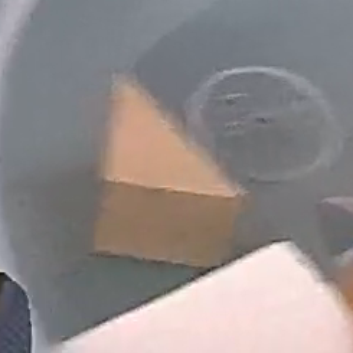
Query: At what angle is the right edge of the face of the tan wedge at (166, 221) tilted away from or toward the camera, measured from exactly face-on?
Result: toward by 8 degrees
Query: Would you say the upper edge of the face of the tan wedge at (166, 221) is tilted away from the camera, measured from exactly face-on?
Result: no
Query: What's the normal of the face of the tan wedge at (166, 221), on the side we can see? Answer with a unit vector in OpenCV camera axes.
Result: x=-0.07, y=0.79, z=-0.61
